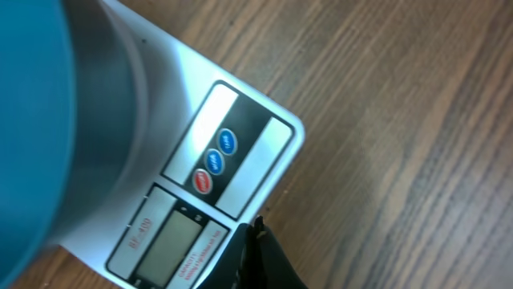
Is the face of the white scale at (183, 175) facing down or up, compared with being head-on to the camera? down
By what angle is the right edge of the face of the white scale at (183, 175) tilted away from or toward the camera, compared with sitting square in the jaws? 2 degrees toward
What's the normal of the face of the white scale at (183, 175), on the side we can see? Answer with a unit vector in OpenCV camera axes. x=-0.04, y=0.11, z=-0.99
